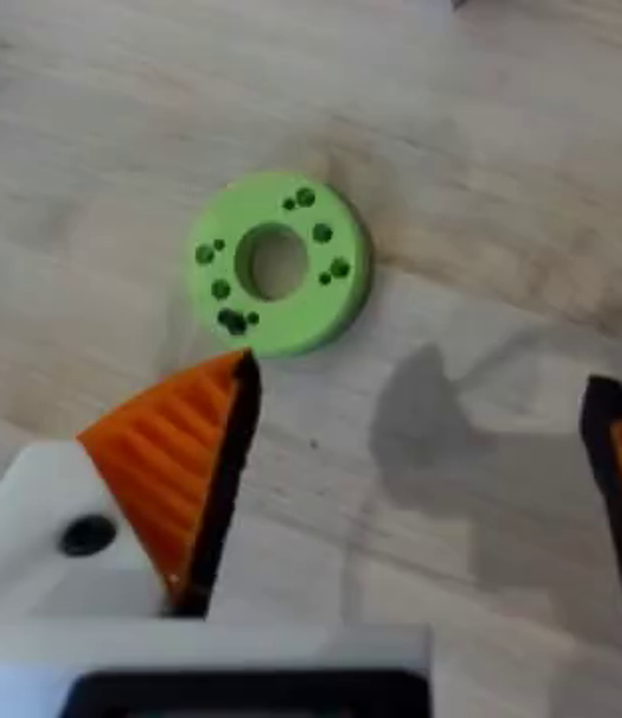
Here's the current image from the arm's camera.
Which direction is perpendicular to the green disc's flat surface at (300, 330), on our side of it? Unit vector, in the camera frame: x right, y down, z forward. x=-0.30, y=-0.02, z=-0.95
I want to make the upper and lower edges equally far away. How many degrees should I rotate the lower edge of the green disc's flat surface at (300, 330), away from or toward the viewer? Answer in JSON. {"turn": "away", "degrees": 3}
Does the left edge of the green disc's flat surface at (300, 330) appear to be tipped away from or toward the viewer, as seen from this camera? away
